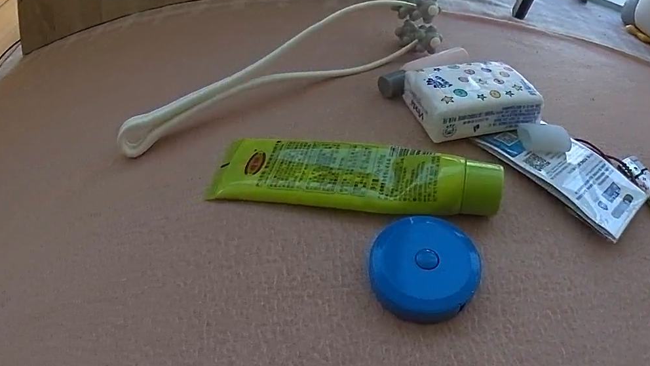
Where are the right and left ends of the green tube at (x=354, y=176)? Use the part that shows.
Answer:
(x=501, y=197) and (x=209, y=166)
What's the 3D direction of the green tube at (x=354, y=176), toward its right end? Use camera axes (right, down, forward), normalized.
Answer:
(0.94, 0.11, -0.32)
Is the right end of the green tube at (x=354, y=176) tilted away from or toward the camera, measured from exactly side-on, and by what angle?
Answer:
17 degrees toward
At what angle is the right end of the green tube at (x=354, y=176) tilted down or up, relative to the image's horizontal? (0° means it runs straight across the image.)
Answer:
6 degrees down
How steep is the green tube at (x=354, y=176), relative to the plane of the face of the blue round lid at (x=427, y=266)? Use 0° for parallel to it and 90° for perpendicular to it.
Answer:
6 degrees
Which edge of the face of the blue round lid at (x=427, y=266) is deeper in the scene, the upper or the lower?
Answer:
Upper
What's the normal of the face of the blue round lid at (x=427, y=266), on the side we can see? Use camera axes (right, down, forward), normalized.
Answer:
(-0.06, -0.66, -0.75)
